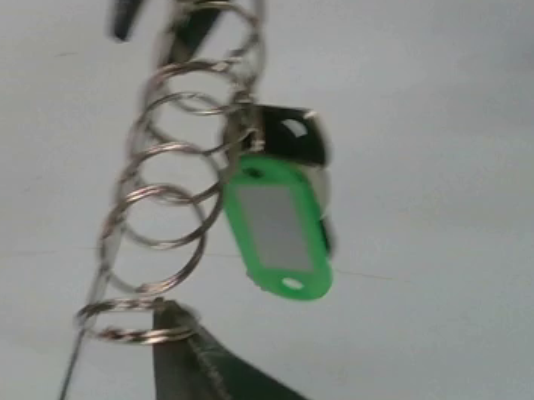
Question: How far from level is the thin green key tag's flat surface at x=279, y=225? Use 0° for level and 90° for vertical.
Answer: 80°

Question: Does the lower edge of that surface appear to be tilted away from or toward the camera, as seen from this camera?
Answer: away

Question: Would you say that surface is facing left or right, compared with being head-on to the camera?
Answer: left

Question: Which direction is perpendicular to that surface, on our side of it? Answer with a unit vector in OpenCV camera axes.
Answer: x=-0.29, y=0.69, z=-0.67

